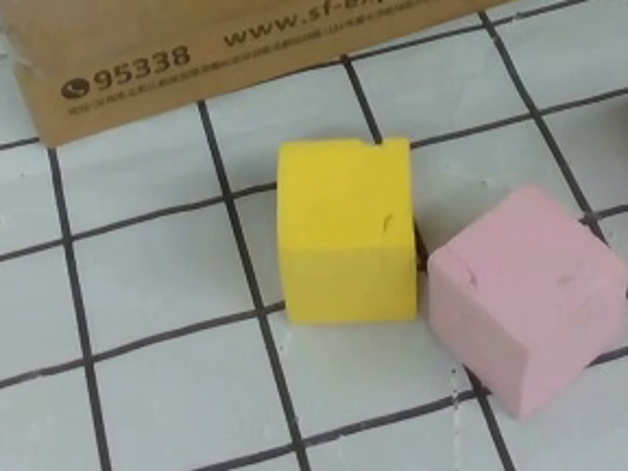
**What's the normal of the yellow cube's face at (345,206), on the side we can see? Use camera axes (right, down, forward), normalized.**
[-0.06, -0.55, -0.84]

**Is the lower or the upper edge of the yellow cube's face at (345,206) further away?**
Upper.

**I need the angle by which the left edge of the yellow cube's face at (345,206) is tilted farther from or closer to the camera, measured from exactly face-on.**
3 deg farther.

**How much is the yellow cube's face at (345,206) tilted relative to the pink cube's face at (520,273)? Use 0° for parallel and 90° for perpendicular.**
0 deg.

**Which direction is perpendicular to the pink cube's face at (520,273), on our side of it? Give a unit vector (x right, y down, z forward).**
[-0.06, -0.54, -0.84]

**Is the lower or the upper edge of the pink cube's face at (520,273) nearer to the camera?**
Lower.

